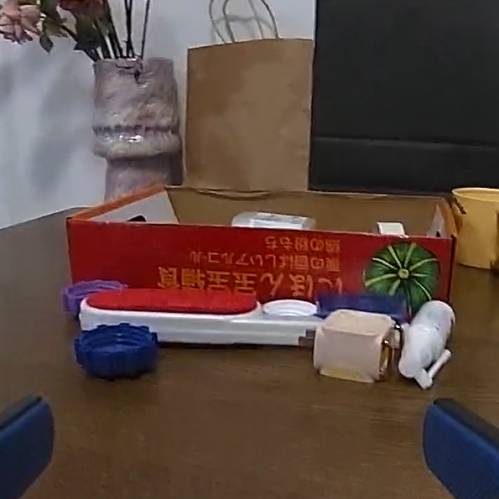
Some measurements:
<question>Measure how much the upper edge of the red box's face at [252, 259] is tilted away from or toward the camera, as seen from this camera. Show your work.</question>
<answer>Normal (right, down, forward): (-0.25, 0.22, -0.94)
Result: Toward by 14°.</answer>
